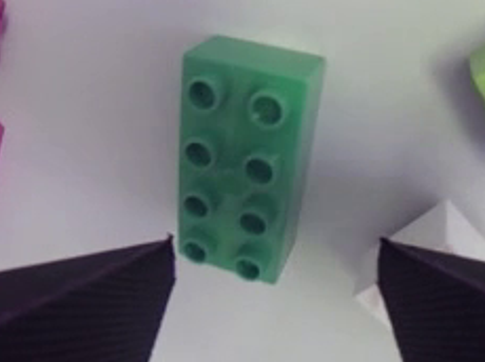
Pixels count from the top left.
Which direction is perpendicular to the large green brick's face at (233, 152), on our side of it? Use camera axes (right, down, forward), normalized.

(-0.39, 0.46, -0.80)

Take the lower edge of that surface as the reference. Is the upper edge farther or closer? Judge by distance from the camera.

closer

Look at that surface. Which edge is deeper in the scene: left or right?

left

